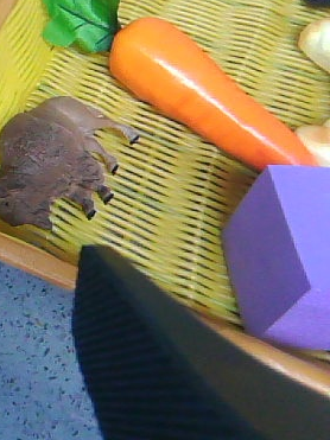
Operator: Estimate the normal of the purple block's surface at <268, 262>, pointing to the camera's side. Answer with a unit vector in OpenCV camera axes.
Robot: [-0.94, -0.08, -0.33]
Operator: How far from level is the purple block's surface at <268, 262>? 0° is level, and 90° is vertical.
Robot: 89 degrees
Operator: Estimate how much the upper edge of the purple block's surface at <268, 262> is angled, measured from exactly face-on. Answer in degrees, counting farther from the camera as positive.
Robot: 7
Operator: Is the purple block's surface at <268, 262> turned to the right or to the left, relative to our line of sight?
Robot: left
